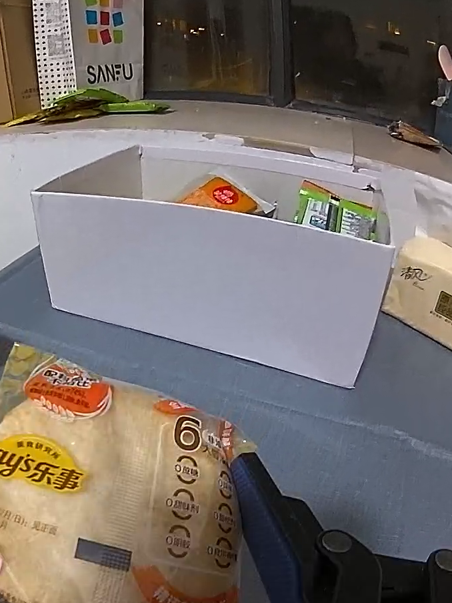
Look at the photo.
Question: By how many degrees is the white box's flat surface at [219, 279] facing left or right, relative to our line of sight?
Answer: 20° left

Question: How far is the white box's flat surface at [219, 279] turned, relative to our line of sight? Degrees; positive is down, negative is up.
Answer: 29

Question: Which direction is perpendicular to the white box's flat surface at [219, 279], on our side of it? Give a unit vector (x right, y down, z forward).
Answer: (-0.29, 0.50, -0.81)

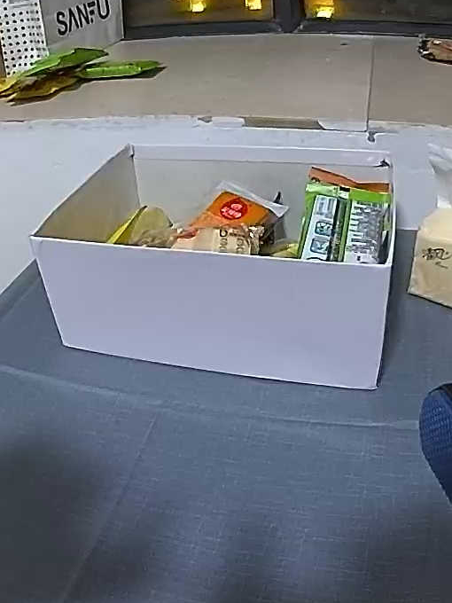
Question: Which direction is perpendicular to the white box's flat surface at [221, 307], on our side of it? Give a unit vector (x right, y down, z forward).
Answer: (-0.26, 0.62, -0.74)

